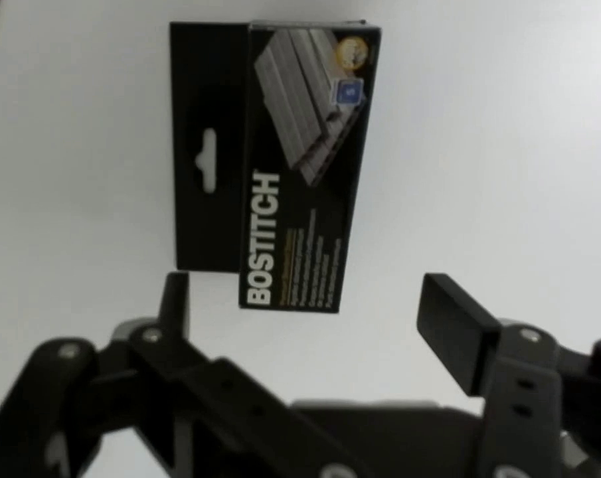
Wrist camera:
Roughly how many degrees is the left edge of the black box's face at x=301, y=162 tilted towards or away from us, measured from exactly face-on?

4 degrees towards

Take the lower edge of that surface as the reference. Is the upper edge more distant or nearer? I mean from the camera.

nearer

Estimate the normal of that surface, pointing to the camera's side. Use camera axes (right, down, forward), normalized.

x=0.06, y=0.45, z=-0.89

